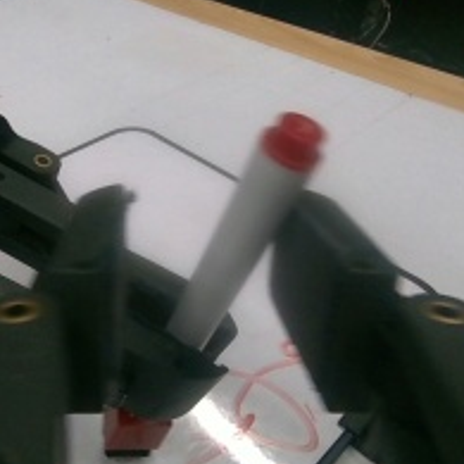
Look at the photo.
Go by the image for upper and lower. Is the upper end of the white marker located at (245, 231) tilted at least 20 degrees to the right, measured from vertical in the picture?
yes
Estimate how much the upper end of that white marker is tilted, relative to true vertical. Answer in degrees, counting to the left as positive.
-18
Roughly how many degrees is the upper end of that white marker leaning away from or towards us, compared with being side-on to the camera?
towards by 34 degrees
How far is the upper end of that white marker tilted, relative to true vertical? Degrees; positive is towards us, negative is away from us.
-6
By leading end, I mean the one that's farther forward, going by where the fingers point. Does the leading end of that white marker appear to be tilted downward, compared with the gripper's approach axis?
yes
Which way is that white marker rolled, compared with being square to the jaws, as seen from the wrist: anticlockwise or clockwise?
clockwise
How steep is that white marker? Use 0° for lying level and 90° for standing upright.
71 degrees
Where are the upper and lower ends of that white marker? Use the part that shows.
(309, 118) and (182, 341)
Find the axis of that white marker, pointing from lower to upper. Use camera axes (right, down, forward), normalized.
x=0.40, y=-0.74, z=-0.55
